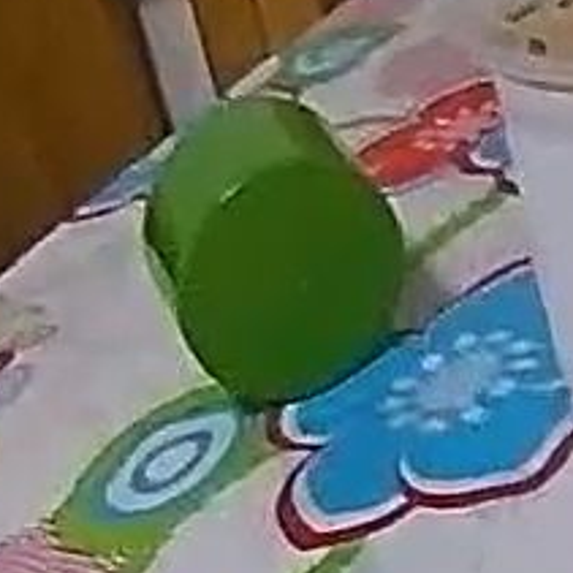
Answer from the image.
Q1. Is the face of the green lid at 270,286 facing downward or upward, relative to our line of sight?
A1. Down

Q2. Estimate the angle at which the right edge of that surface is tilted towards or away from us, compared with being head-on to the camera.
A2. 11 deg away

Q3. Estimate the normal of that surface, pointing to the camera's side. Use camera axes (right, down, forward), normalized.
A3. [0.19, 0.28, -0.94]

